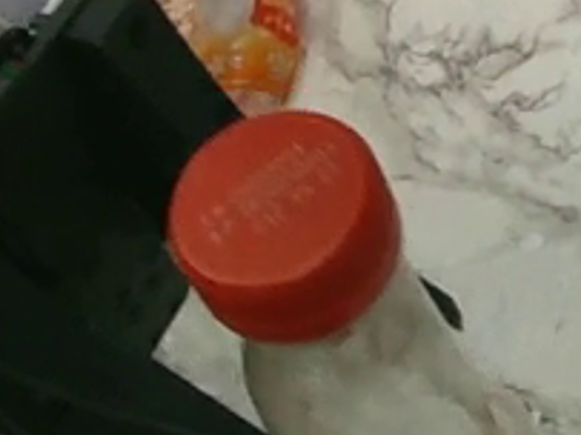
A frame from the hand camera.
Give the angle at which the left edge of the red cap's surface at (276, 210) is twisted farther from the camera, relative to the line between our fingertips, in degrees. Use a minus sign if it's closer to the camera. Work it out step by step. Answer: Normal (right, down, forward): (-0.26, -0.48, -0.84)
Line between the fingertips: (1.00, -0.01, -0.05)
Result: 12
